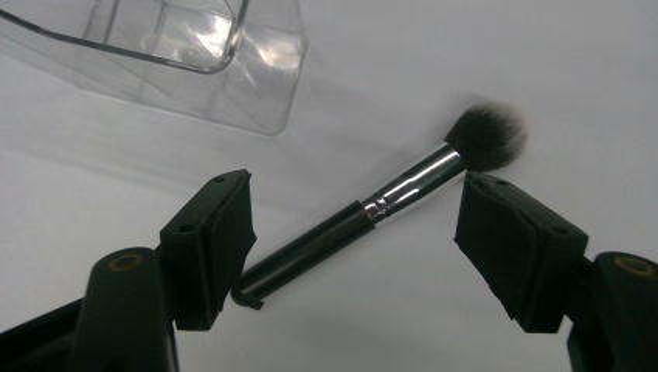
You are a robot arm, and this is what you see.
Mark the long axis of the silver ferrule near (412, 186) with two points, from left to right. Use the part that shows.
(368, 215) and (459, 155)
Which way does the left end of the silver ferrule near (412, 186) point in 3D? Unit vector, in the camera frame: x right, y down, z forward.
x=-0.83, y=0.55, z=0.02
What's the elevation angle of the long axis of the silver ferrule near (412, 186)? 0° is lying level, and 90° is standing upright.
1°
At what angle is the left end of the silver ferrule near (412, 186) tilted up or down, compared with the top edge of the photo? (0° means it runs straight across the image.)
33° down
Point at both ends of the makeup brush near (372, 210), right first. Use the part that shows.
(521, 116) and (233, 297)
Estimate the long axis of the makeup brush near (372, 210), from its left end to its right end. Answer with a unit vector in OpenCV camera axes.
x=0.84, y=-0.54, z=-0.05
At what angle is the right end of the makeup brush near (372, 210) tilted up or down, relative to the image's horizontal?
32° up
